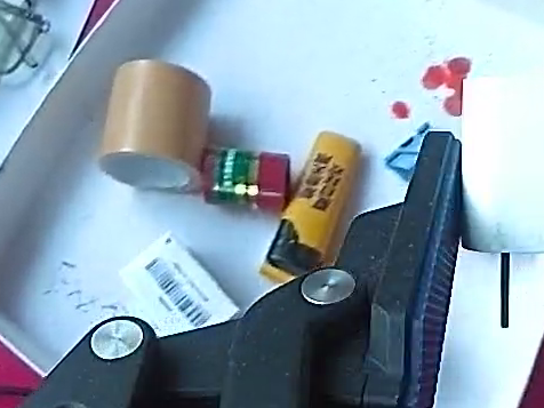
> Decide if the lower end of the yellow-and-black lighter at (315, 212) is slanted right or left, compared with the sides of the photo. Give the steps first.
Ends: lower (283, 286); upper (348, 138)
Result: Left
